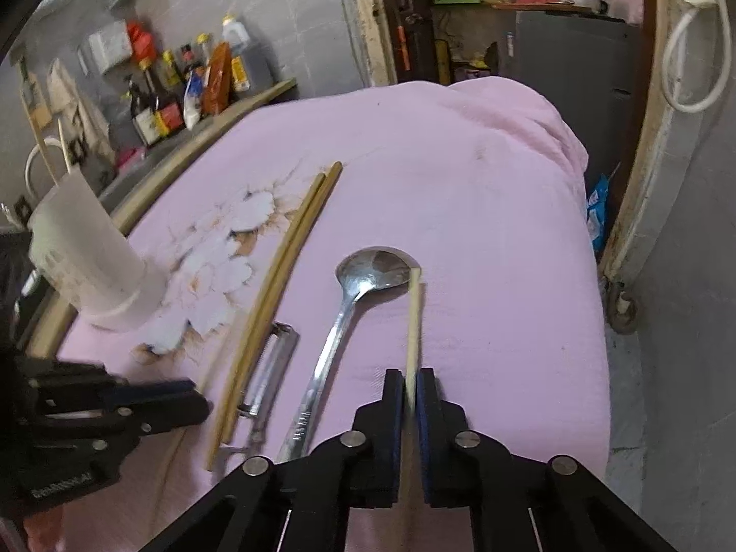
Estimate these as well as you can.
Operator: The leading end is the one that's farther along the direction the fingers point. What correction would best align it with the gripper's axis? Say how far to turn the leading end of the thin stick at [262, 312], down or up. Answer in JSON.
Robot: {"turn": "down", "degrees": 40}
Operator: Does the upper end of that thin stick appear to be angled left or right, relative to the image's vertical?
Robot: right
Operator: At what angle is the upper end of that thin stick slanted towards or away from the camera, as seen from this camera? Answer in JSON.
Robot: {"direction": "away", "degrees": 34}
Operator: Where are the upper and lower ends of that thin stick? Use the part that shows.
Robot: [336, 161] and [212, 470]
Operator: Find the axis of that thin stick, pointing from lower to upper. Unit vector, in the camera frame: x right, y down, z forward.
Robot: x=0.20, y=-0.77, z=0.60
